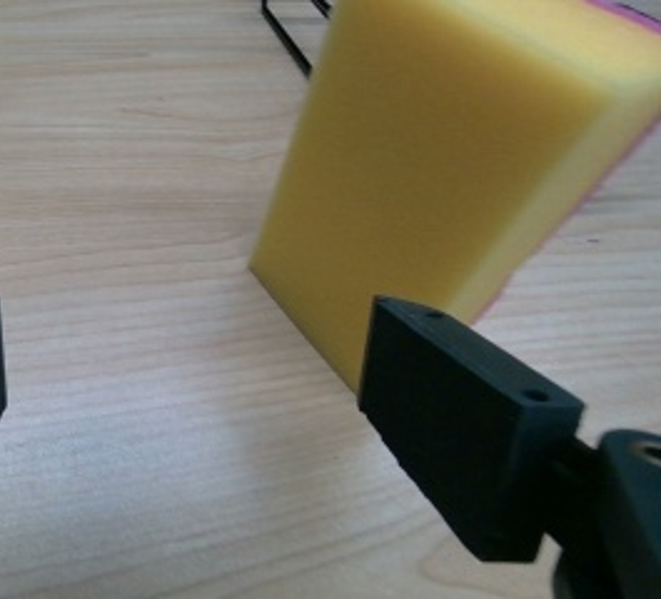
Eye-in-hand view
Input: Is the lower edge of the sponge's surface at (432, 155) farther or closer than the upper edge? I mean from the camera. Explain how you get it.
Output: Normal (right, down, forward): (-0.70, 0.33, -0.64)
Result: farther
